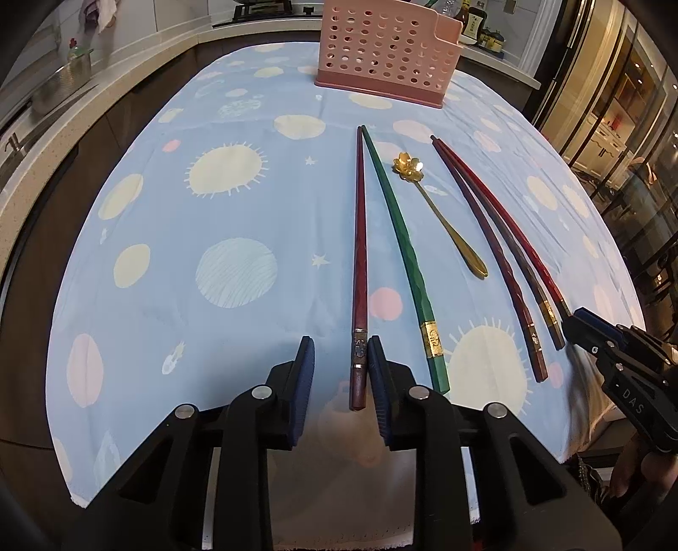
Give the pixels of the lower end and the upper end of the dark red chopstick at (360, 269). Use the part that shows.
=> (357, 411) and (359, 127)
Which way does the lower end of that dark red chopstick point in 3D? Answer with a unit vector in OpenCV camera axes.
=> [-0.05, 0.87, -0.49]
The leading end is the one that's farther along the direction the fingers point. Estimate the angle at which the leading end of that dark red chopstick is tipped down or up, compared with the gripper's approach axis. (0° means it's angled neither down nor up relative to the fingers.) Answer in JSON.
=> {"direction": "up", "degrees": 45}
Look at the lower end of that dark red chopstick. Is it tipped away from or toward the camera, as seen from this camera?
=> Toward.
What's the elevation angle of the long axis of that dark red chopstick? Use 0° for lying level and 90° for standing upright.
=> 0 degrees.
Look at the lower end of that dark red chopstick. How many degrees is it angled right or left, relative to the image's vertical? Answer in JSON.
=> {"direction": "none", "degrees": 0}
